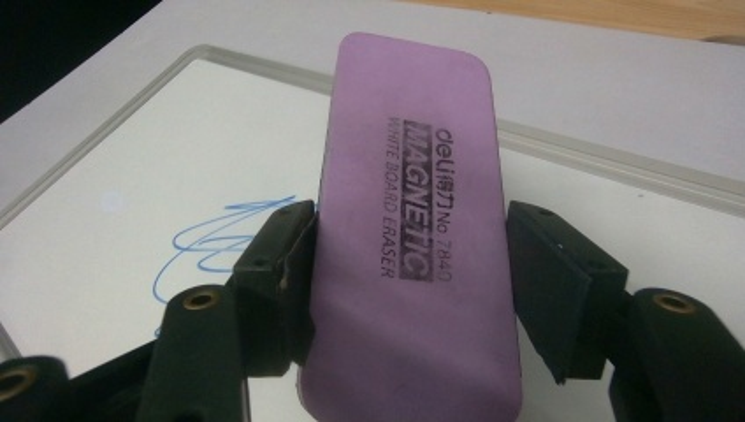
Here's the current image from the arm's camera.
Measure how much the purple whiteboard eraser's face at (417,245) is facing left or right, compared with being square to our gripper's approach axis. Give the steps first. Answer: Normal (right, down, forward): x=0.11, y=-0.38, z=-0.92
Fingers: x=-0.01, y=-0.31, z=0.95
Result: 7° right
